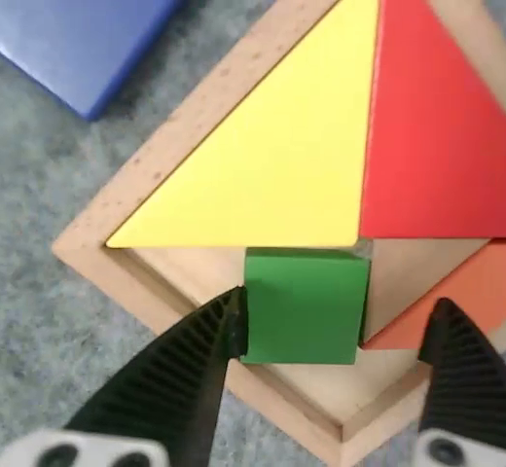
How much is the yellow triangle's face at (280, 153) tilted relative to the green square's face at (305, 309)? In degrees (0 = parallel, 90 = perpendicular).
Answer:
1 degree
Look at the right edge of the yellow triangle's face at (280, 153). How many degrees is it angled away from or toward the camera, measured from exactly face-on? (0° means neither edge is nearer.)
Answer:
Away by 4 degrees
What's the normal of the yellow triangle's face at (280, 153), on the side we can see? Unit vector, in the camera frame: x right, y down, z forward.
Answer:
[0.01, 0.31, -0.95]
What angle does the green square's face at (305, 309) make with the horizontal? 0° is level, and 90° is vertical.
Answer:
1 degree
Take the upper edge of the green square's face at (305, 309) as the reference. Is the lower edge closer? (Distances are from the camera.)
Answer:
No
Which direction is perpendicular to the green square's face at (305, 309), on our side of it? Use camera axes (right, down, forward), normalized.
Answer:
[-0.01, 0.31, -0.95]
